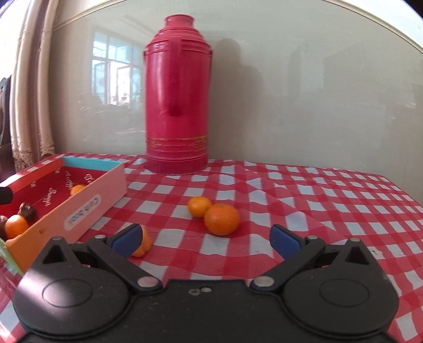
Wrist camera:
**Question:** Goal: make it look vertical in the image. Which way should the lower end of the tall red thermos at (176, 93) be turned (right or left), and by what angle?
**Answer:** Turn it 2 degrees right

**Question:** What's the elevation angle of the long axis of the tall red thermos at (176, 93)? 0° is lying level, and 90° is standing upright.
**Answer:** 87 degrees

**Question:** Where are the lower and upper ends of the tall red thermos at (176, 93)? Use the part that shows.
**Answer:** (176, 174) and (180, 14)

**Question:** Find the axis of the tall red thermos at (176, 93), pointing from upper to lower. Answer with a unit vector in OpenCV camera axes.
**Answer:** x=-0.06, y=0.91, z=0.41

